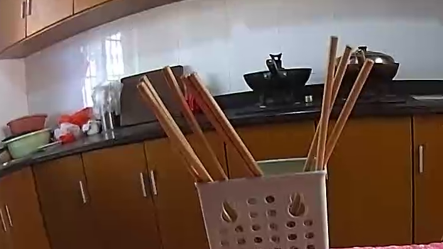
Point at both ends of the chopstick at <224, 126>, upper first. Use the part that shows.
<189, 74> and <259, 177>

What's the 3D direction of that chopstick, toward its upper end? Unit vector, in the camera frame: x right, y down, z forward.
x=-0.54, y=-0.77, z=-0.35

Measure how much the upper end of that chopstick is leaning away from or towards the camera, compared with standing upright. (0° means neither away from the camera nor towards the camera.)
19 degrees towards

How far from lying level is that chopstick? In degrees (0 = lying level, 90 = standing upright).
58 degrees

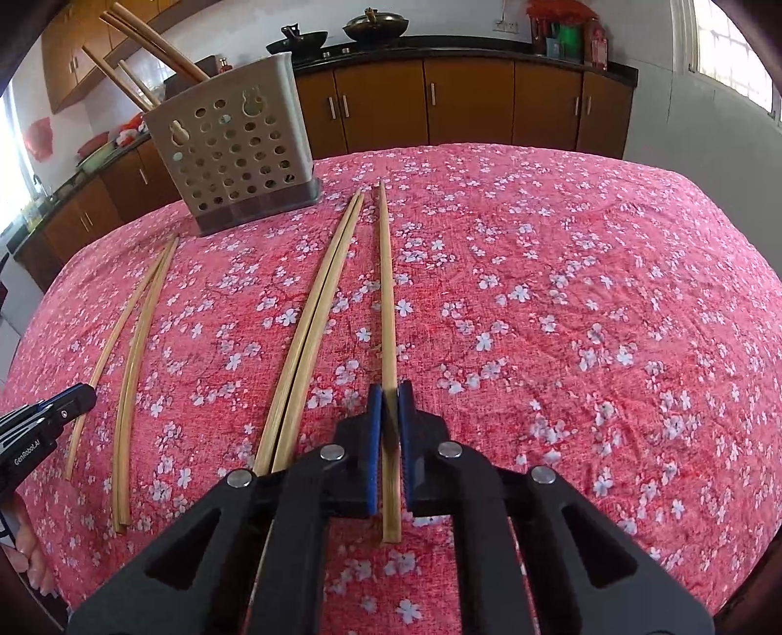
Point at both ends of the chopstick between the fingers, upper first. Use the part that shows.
<384, 180> and <394, 543>

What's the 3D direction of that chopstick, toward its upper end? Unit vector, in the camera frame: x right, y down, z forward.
x=-0.03, y=-0.77, z=0.64

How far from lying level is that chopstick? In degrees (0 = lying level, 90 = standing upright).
0 degrees

